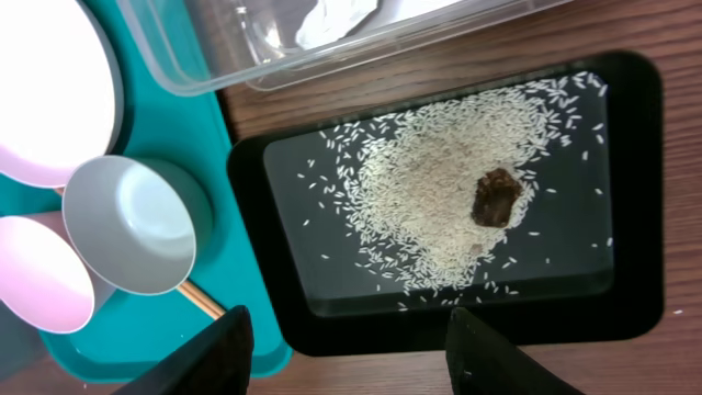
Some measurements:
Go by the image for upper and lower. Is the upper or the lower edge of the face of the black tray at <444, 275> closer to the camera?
the upper edge

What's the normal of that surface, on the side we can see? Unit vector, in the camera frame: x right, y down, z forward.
(-0.19, 0.32, -0.93)

